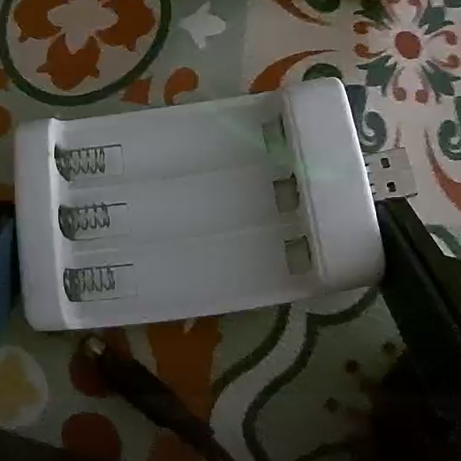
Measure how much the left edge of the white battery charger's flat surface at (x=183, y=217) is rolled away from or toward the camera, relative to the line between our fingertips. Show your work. Normal (right, down, forward): (0.01, -0.11, -0.99)
Line between the fingertips: (1.00, -0.01, 0.06)
Result: away by 3°
